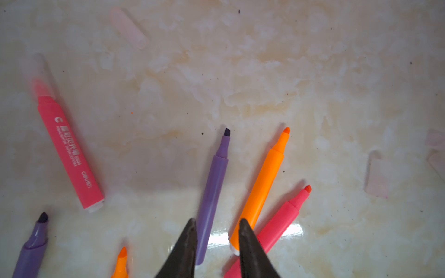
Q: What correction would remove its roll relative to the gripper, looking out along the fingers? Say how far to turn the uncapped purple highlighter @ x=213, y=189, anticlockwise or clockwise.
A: turn it anticlockwise by 17 degrees
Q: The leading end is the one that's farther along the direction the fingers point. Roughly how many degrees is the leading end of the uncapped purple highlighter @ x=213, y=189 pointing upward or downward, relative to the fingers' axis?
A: upward by 60 degrees
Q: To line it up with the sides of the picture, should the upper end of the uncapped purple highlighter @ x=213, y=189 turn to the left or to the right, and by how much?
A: turn it to the left by 14 degrees
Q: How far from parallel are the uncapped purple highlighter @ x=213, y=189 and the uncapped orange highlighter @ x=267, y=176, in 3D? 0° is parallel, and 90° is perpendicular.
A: 11 degrees
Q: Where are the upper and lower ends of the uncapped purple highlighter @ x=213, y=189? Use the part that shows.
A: x=227, y=128 and x=194, y=264
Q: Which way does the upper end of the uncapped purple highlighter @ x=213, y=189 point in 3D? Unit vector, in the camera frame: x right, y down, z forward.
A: x=0.25, y=-0.97, z=0.07
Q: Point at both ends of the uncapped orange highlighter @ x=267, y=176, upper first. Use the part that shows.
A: x=288, y=127 and x=245, y=227
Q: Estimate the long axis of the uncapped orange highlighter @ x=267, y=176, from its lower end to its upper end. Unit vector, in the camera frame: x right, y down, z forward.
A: x=0.44, y=-0.90, z=0.09
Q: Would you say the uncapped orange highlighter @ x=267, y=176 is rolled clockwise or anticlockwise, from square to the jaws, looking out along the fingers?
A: clockwise
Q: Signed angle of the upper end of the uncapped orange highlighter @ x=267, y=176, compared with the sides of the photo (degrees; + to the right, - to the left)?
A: 23
